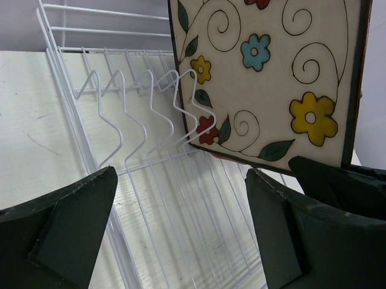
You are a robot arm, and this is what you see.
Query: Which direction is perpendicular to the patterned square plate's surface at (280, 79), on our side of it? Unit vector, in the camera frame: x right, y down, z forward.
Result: (-0.70, 0.31, -0.64)
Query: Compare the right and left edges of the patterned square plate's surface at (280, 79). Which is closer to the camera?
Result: right
